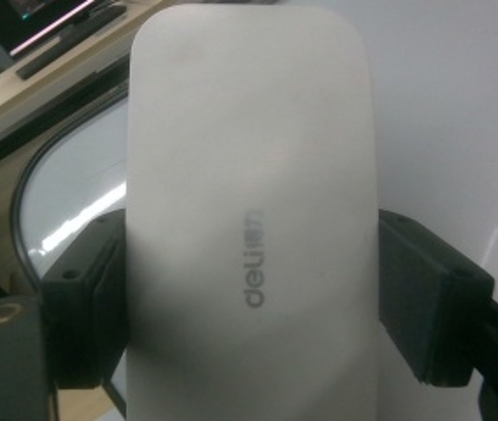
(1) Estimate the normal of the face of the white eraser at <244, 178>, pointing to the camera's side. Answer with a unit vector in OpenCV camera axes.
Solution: x=0.11, y=-0.12, z=-0.99
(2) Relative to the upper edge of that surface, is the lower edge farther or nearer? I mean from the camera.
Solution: Nearer.
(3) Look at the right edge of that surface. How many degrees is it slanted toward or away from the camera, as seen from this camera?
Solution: Away by 6 degrees.
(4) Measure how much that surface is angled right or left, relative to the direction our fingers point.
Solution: Right by 1 degree.
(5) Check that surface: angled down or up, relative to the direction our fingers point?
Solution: Up.
